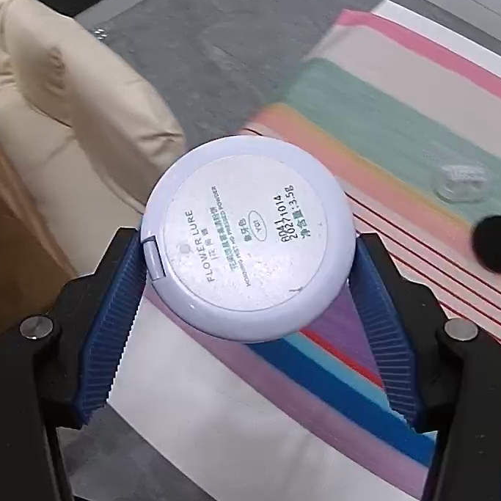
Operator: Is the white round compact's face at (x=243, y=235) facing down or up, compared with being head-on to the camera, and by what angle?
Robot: up by 14°
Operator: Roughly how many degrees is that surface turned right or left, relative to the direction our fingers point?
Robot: left by 3°
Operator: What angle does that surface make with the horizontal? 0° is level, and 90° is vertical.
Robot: 11°
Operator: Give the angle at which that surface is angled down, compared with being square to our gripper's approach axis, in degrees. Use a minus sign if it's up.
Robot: -43
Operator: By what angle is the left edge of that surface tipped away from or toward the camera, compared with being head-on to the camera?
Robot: away from the camera by 2°
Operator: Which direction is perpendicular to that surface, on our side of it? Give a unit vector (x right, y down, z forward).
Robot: x=-0.01, y=-0.21, z=-0.98
